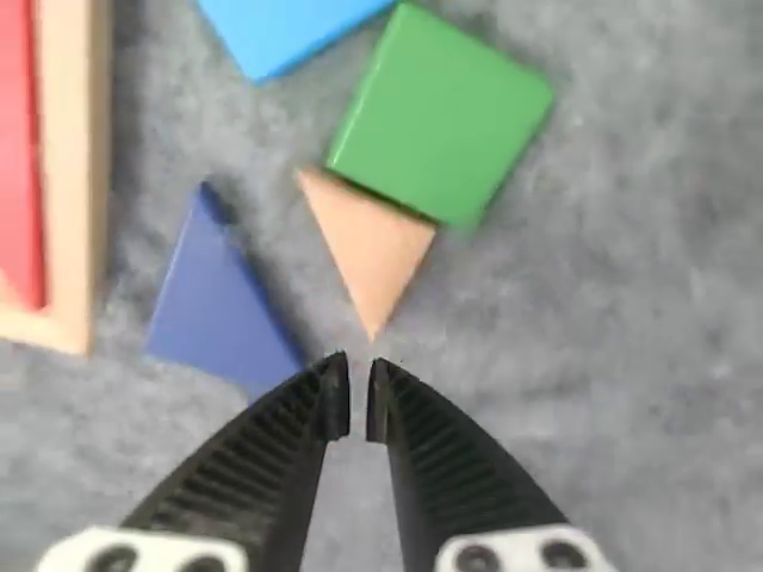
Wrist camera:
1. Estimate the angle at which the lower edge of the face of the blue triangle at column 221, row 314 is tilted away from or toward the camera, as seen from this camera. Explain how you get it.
Normal (right, down, forward): x=-0.01, y=0.45, z=-0.89
Result: 31 deg away from the camera
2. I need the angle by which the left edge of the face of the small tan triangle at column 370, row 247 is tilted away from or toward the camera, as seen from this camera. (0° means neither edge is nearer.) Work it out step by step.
Normal (right, down, forward): x=-0.03, y=0.48, z=-0.88
Result: 3 deg away from the camera
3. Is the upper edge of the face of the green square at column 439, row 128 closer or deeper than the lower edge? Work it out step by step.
Normal (right, down, forward): x=0.00, y=0.47, z=-0.88
Result: Closer
